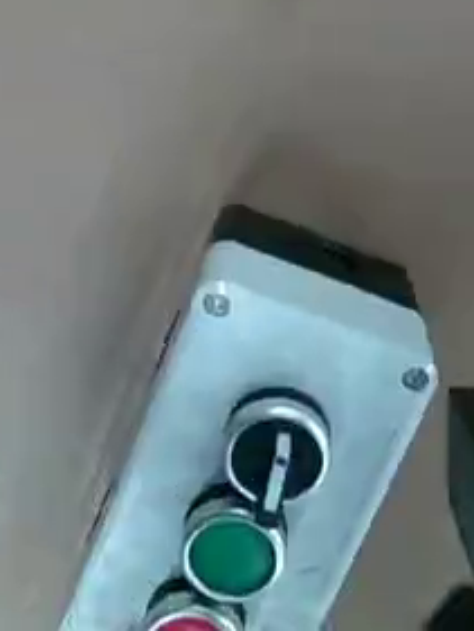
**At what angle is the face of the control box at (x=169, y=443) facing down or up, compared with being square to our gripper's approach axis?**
down by 3 degrees

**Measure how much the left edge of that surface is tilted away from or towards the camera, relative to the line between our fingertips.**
away by 3 degrees

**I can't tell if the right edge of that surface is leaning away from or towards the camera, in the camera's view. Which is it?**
towards

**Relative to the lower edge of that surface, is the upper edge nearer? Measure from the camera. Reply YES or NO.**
YES

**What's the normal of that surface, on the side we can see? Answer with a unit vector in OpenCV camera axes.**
x=-0.09, y=0.41, z=-0.91

